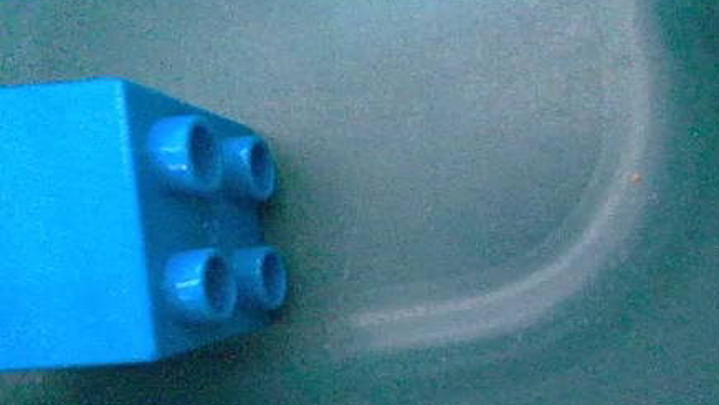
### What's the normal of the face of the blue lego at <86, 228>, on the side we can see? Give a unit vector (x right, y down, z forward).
x=-0.30, y=-0.04, z=-0.95

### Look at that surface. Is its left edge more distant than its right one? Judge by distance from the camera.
Yes

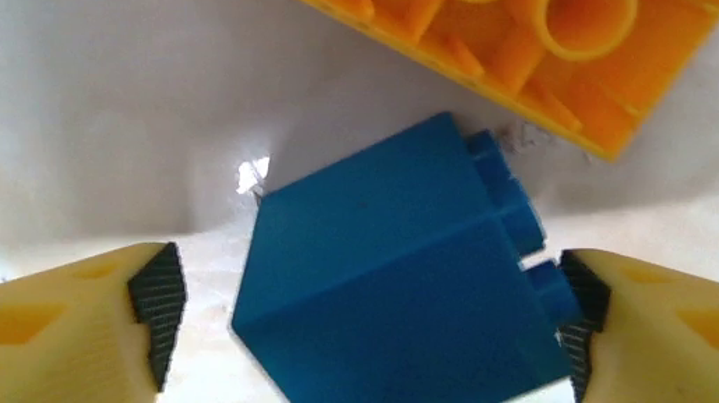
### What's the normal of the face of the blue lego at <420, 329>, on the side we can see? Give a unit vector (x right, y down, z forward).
x=0.02, y=0.51, z=-0.86

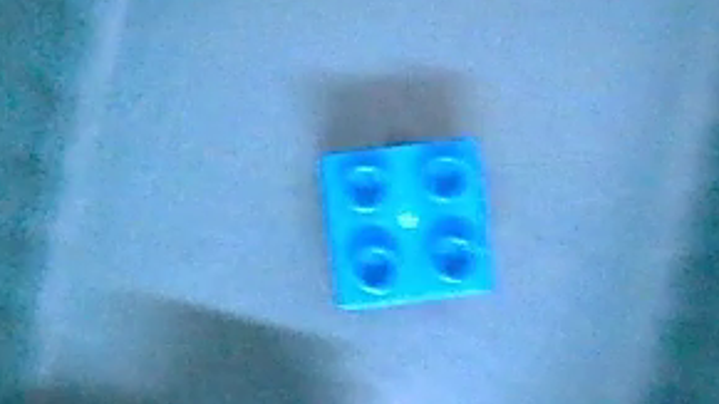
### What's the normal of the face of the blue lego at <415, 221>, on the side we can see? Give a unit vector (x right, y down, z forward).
x=0.02, y=-0.05, z=-1.00

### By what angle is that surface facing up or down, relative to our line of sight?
2 deg up

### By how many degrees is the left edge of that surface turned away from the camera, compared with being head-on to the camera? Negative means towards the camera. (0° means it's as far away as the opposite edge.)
-5

